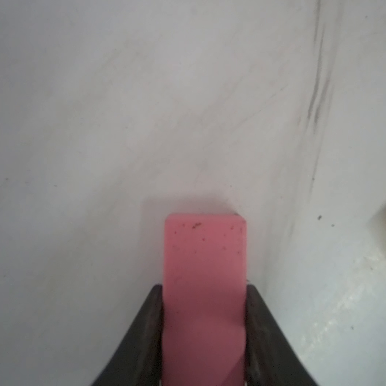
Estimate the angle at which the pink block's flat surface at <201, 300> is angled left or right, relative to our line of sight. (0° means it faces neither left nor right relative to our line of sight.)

Left by 1 deg

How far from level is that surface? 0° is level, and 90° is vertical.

2 deg

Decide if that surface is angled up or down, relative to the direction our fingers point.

Up

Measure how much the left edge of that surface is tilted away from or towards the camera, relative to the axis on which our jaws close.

Away by 1 deg

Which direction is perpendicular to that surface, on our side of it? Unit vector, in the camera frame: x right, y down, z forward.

x=-0.06, y=0.04, z=-1.00

